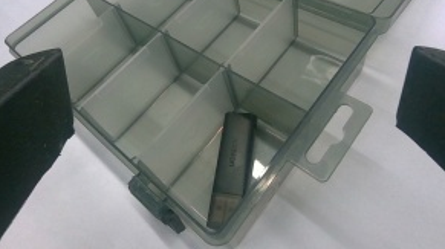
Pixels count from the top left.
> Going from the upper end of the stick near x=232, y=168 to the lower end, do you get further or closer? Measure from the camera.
closer
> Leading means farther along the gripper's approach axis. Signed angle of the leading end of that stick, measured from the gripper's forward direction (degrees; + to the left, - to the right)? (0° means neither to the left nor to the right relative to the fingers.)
-15
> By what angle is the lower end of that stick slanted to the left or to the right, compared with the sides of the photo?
10° to the left
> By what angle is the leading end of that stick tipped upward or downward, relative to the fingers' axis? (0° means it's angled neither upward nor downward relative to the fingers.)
37° upward
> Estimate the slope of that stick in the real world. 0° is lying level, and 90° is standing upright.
0°
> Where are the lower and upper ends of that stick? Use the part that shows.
x=221, y=230 and x=242, y=112
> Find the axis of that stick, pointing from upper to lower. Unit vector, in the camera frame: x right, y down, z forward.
[-0.20, 0.89, -0.42]
